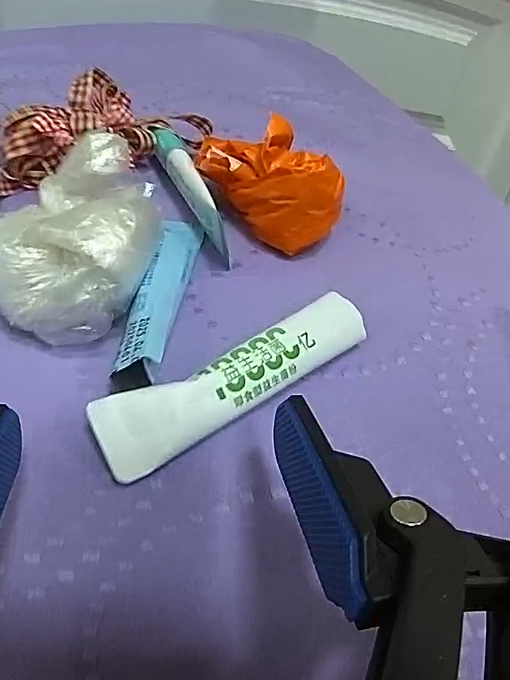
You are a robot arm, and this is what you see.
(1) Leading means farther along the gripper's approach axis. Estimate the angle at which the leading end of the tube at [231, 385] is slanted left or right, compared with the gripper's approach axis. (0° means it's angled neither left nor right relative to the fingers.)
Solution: 61 degrees right.
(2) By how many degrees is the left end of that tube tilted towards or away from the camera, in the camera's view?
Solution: 29 degrees towards.
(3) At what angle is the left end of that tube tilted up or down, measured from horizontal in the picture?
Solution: 31 degrees down.
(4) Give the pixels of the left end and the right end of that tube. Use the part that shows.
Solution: [103, 457] and [356, 307]
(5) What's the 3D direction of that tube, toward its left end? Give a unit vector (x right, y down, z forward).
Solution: (-0.75, 0.42, -0.52)
